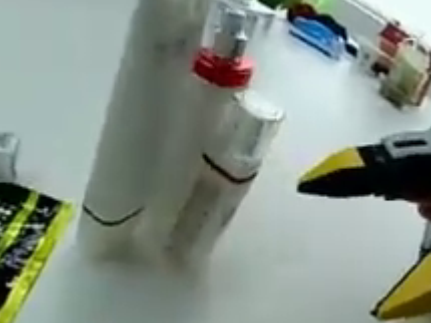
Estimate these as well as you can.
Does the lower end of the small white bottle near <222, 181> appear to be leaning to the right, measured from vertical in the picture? no
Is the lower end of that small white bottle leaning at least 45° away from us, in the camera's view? no
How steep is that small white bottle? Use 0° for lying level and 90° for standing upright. 86°
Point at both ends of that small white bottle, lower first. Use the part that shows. <180, 263> and <260, 99>
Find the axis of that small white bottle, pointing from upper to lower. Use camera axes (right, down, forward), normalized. [-0.39, 0.81, 0.43]
